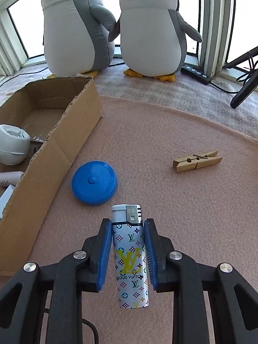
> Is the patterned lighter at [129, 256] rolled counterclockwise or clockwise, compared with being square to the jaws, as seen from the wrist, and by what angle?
counterclockwise by 6°
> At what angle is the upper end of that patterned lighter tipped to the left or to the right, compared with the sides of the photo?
to the left by 5°
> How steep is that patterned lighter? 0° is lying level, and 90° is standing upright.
7°
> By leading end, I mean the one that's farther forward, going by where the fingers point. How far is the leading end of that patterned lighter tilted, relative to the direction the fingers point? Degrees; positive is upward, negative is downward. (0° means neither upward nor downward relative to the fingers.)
55
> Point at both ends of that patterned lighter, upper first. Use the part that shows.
[125, 204] and [134, 308]
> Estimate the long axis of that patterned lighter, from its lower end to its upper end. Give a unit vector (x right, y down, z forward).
[-0.08, -0.92, 0.39]
